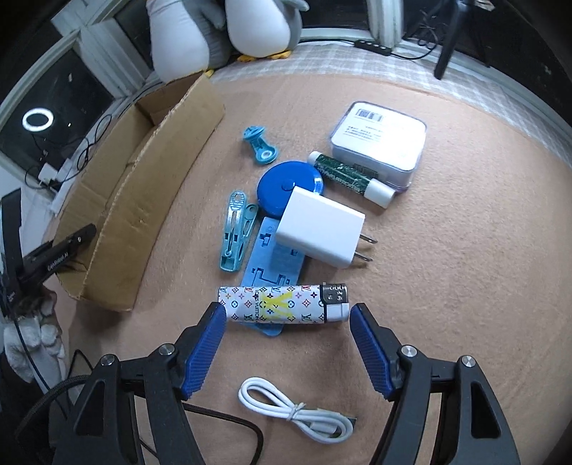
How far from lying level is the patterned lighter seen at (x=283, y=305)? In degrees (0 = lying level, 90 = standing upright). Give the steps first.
Ends: right (x=348, y=302); left (x=218, y=306)
Axis, left to right (right, down, forward): [0.99, -0.09, -0.15]
Up: [-0.23, -0.39, -0.89]
Result: 3°
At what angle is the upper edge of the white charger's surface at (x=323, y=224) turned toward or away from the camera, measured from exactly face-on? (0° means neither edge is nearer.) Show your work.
Normal (right, down, forward): [0.07, -0.19, -0.98]
Result: 13° away
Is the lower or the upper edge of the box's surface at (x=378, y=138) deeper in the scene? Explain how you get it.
Normal (right, down, forward): [-0.23, -0.38, -0.90]
Result: upper
